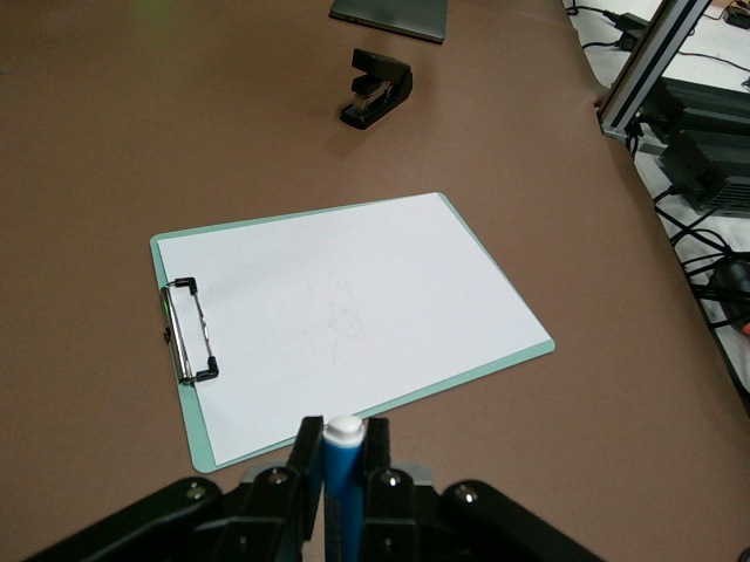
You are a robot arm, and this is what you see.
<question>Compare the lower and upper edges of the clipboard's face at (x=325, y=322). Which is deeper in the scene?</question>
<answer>upper</answer>
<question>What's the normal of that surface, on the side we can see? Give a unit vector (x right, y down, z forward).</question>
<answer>x=0.18, y=-0.64, z=-0.74</answer>
